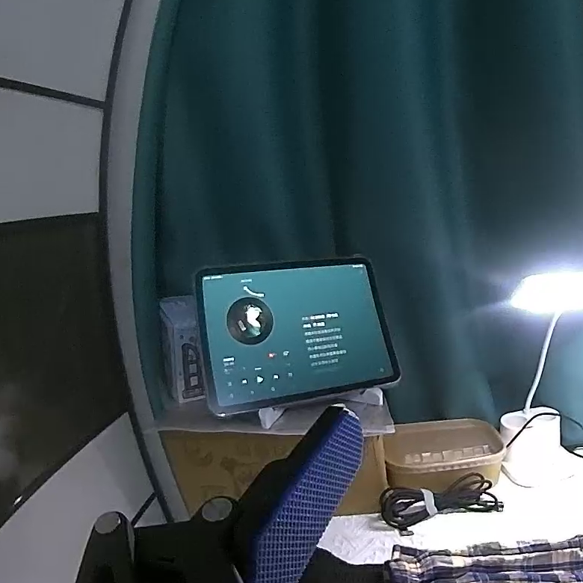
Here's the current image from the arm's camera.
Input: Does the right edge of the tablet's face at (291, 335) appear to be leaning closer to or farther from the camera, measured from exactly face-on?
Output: farther from the camera
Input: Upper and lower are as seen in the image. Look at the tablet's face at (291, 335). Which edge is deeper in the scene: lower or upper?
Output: the upper edge
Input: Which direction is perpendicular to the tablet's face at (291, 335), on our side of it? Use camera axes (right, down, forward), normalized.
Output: x=0.15, y=-0.41, z=-0.90
